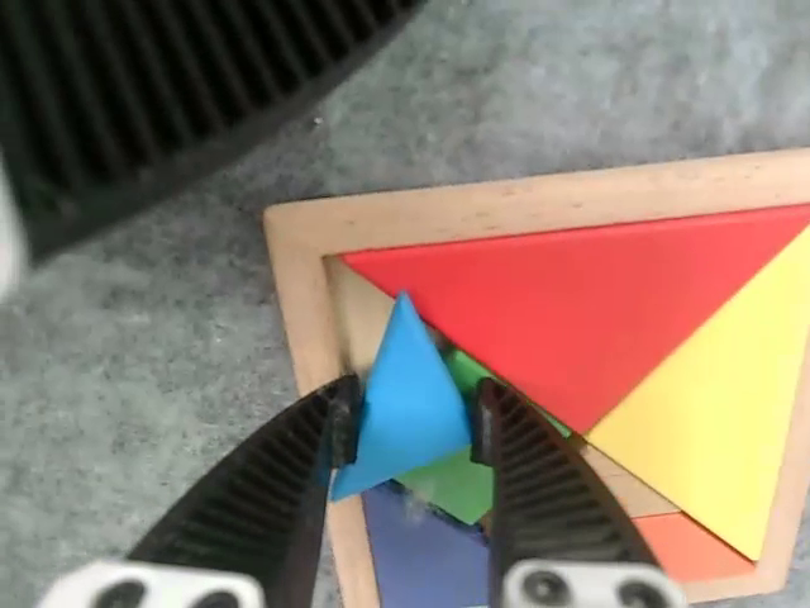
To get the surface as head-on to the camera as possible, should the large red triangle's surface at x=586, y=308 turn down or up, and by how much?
Turn it 24° up
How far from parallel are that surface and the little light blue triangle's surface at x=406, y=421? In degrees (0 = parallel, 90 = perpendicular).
11°
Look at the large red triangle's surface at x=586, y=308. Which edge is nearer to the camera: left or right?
Left
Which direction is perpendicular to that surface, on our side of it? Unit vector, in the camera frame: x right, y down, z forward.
(0.11, 0.36, -0.92)
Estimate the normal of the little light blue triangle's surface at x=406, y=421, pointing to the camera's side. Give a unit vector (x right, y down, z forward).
(-0.05, 0.25, -0.97)
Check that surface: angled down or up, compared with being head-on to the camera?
Down
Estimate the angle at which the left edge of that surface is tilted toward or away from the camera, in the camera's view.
3° away
